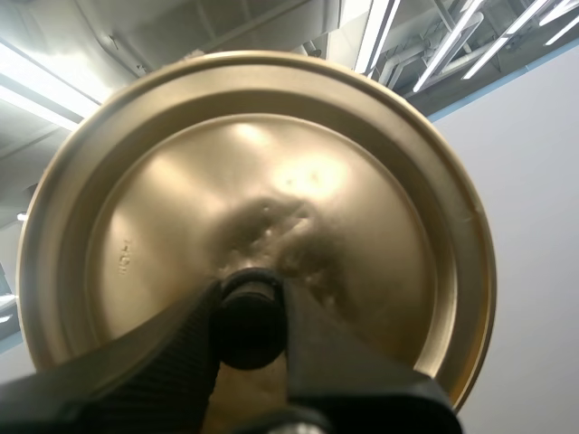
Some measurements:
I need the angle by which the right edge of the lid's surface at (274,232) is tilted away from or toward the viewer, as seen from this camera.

3° toward the viewer

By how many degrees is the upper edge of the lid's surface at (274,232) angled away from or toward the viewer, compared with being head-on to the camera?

7° toward the viewer

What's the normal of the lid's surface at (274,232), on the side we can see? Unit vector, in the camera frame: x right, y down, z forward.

[-0.01, 0.08, -1.00]

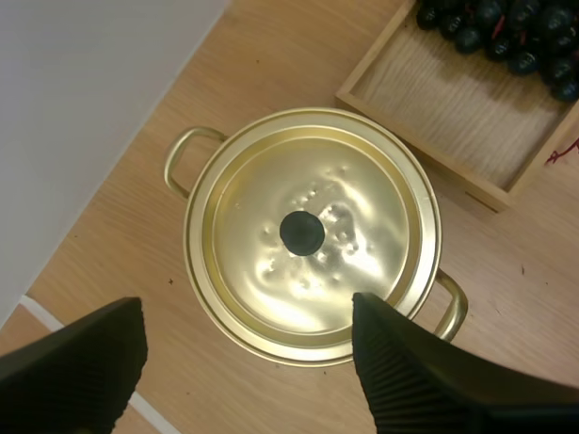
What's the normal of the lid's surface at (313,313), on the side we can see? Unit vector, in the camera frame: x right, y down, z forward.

[-0.19, -0.09, -0.98]

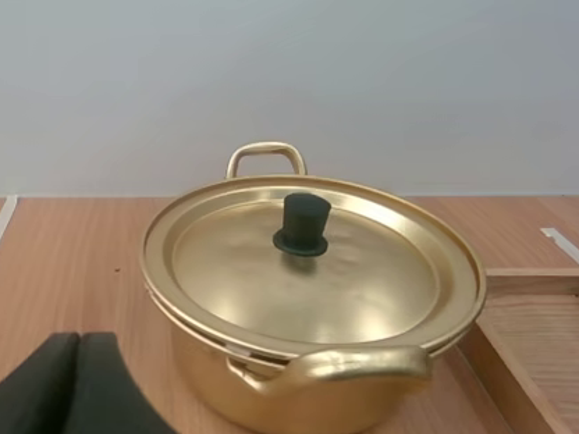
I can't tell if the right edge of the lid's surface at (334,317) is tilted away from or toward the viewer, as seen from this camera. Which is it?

away from the viewer

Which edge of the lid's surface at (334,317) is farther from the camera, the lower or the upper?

the upper edge

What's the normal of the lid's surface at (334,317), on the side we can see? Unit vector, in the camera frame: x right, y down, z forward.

[0.08, -0.87, -0.49]

